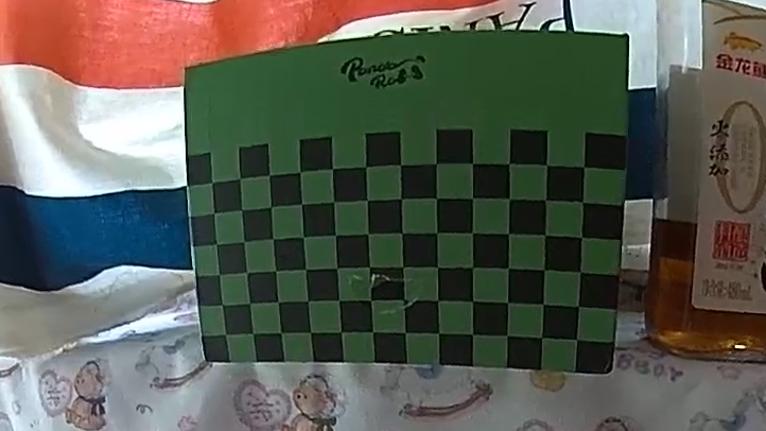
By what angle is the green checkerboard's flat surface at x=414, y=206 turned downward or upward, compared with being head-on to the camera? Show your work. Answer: Normal (right, down, forward): (-0.27, 0.08, -0.96)
Result: Down by 4°
